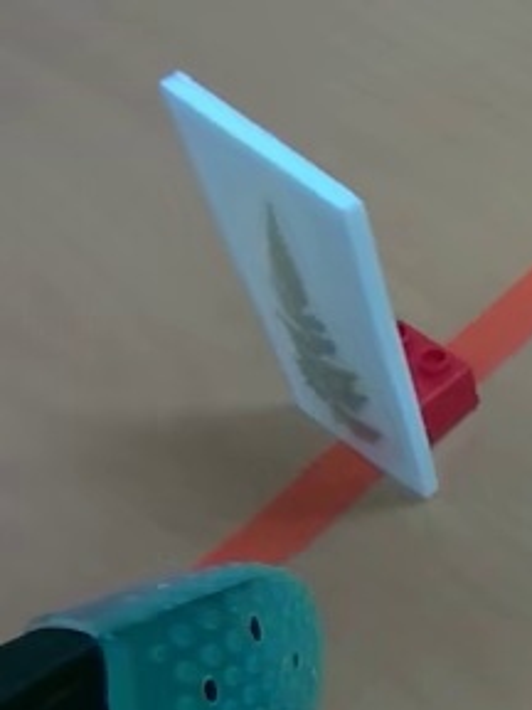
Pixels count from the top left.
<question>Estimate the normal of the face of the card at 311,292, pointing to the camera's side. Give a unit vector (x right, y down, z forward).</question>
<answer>[-0.76, 0.58, -0.28]</answer>
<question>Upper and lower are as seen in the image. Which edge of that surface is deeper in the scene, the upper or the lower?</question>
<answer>Lower</answer>
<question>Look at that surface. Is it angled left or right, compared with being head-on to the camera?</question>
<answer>Left</answer>
